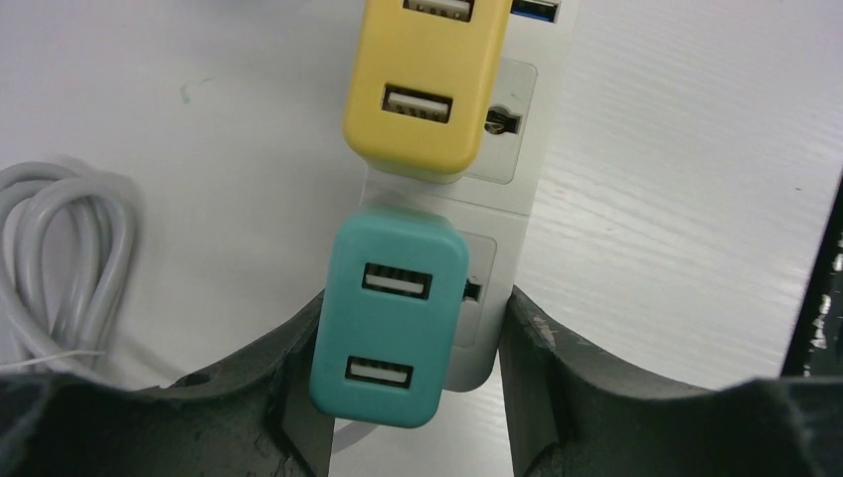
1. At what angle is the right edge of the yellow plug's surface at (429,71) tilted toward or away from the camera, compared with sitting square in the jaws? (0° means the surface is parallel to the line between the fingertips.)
2 degrees away from the camera.
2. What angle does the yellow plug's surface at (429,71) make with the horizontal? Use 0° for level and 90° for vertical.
11 degrees.
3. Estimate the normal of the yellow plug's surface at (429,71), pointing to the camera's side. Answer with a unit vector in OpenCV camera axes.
[0.02, 0.12, -0.99]
